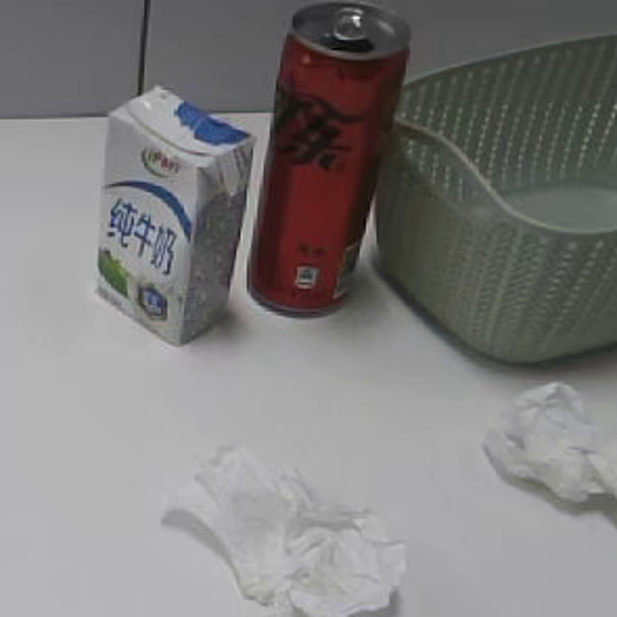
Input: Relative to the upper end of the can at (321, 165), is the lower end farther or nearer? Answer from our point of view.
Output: Farther.
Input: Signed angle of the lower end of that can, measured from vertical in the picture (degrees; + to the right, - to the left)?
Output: -11
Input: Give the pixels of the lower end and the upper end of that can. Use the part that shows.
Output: (292, 313) and (353, 2)
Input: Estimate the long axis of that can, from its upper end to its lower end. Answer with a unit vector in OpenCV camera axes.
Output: [-0.15, 0.78, 0.61]
